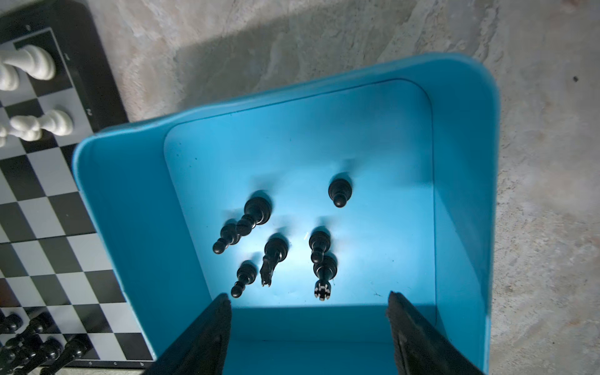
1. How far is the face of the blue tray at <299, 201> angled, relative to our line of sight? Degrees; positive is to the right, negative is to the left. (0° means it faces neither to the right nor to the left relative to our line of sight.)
-11
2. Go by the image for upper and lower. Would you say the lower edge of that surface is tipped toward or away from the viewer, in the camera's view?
away from the viewer
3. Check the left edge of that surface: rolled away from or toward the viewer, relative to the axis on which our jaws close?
away from the viewer
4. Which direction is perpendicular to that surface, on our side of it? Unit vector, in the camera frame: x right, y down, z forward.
(-0.17, 0.29, -0.94)
